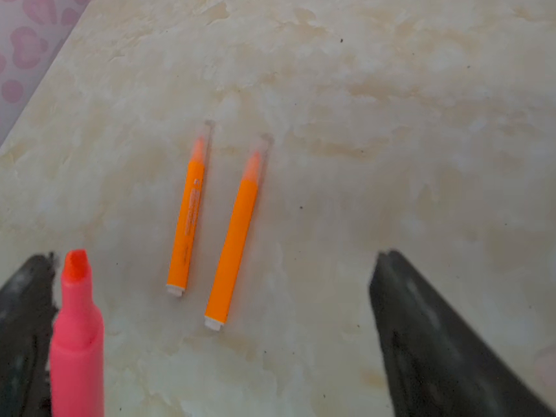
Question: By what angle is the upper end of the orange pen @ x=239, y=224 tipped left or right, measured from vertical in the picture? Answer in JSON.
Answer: {"direction": "right", "degrees": 15}

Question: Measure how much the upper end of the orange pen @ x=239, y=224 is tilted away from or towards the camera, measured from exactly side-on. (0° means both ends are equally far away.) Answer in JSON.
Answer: {"direction": "away", "degrees": 12}

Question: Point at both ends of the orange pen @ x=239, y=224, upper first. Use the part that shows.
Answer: x=263, y=133 and x=211, y=329

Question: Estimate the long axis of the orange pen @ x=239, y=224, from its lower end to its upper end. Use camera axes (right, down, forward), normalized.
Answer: x=0.26, y=-0.93, z=0.26

